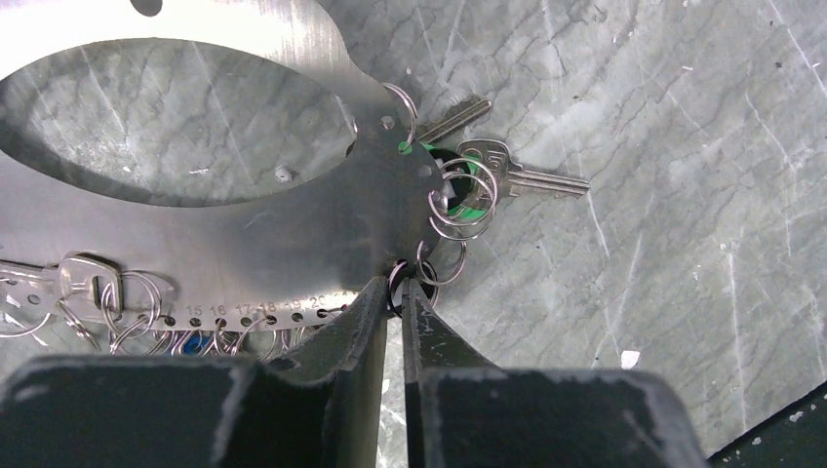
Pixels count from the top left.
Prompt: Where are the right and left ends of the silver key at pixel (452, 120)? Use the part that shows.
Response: (489, 99) and (417, 141)

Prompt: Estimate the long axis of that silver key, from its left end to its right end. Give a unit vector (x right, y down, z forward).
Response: (0.87, -0.50, -0.06)

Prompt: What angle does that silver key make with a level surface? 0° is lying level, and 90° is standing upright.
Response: 1°

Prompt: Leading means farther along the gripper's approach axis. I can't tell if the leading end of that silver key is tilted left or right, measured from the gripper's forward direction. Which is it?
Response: right

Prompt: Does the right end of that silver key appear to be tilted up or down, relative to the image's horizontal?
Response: up

